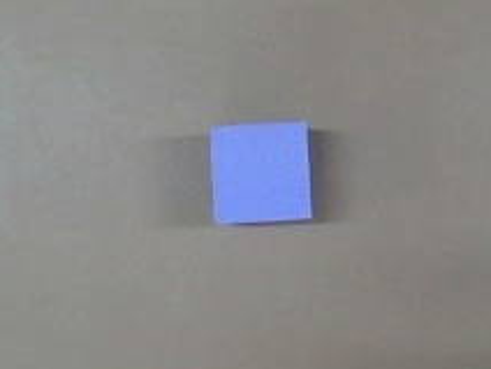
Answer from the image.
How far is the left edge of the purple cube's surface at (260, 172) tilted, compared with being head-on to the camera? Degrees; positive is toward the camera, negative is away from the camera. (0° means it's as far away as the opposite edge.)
2

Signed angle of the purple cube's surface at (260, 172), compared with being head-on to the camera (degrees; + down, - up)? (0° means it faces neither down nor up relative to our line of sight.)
1

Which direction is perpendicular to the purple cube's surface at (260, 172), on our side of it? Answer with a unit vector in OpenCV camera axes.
x=0.01, y=0.03, z=-1.00

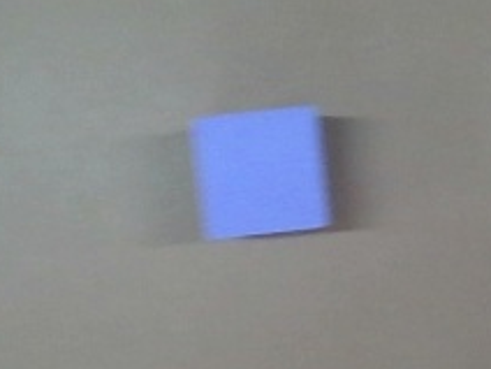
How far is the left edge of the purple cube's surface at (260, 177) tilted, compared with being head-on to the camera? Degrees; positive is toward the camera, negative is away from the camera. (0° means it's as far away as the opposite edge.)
-4

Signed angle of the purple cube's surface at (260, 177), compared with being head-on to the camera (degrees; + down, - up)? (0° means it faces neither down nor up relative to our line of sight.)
2

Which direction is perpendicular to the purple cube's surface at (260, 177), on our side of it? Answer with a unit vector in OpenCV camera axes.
x=-0.08, y=0.04, z=-1.00

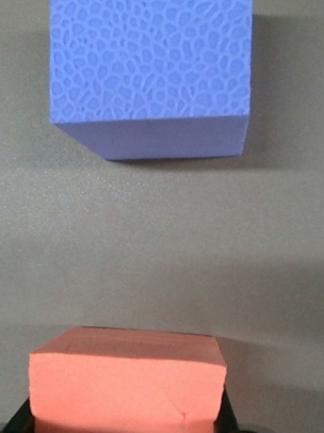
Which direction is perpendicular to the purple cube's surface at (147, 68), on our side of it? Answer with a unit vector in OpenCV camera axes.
x=-0.11, y=-0.01, z=-0.99

